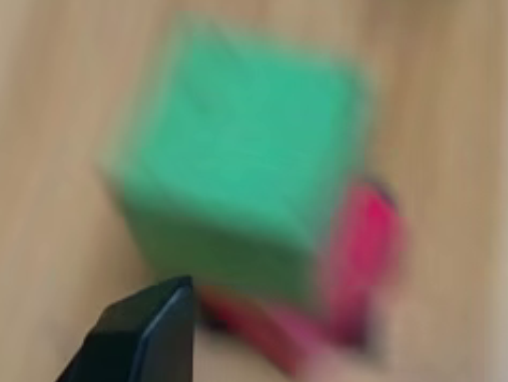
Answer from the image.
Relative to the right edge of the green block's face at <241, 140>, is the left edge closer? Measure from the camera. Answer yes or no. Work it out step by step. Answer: Normal (right, down, forward): (-0.13, -0.46, -0.88)
Result: No.
